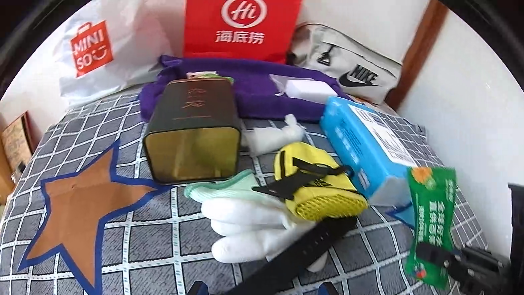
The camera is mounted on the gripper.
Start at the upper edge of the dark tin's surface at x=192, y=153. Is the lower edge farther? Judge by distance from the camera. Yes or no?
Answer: Yes
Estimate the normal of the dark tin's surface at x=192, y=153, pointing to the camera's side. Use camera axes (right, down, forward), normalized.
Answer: x=0.17, y=0.64, z=-0.75
